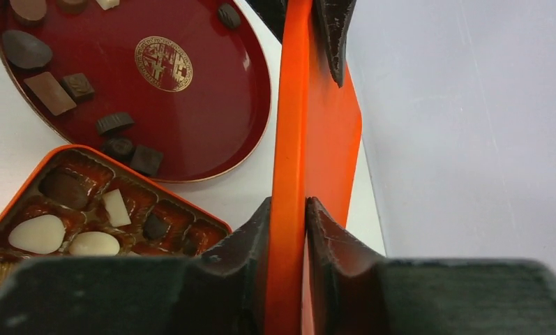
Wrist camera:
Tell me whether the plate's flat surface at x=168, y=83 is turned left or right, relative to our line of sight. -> right
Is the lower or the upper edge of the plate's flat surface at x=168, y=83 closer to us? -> lower
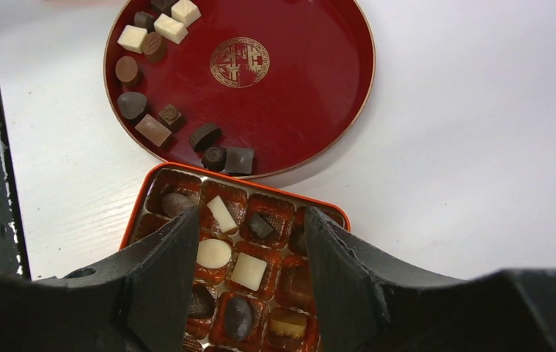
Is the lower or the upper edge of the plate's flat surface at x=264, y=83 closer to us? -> lower
